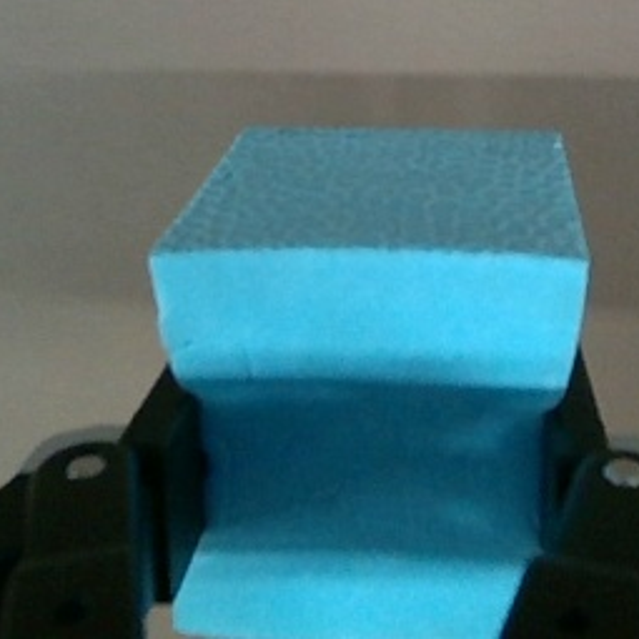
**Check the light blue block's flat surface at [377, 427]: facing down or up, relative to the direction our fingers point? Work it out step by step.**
Normal (right, down, forward): (-0.13, 0.48, -0.86)
Fingers: (0.12, -0.35, 0.93)
Result: down

